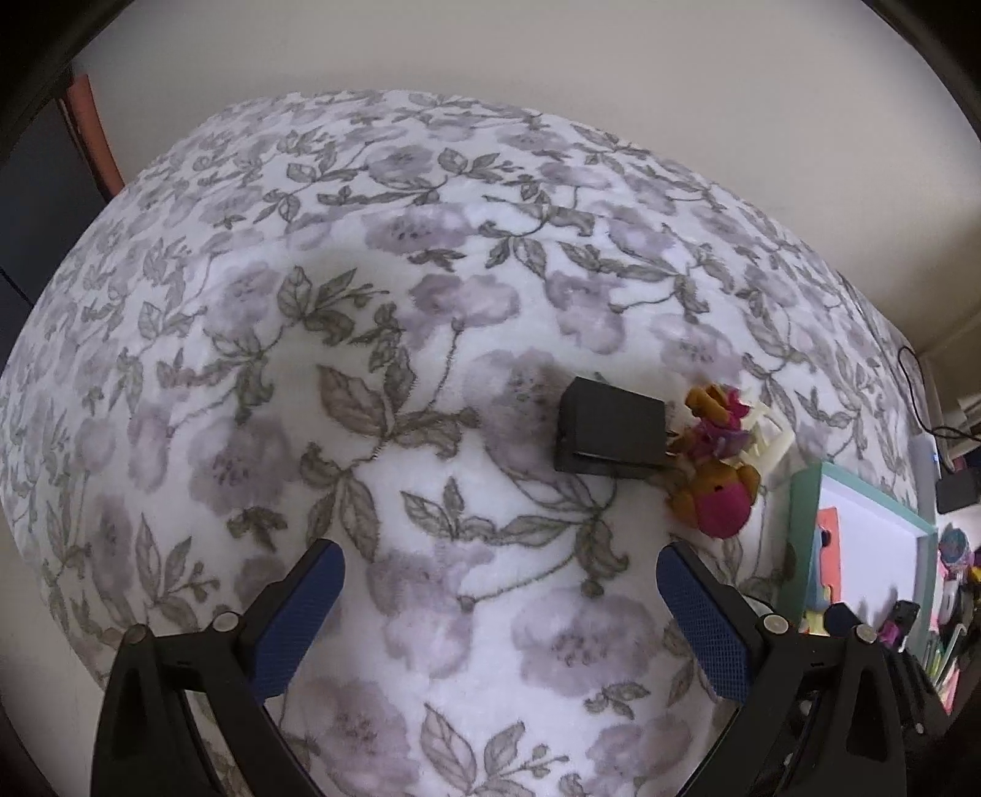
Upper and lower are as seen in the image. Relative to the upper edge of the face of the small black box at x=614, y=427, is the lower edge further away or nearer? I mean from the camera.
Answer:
nearer
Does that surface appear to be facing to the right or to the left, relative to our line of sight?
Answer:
to the right
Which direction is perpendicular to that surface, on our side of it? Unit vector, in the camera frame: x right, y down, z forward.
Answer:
(0.17, -0.37, -0.91)
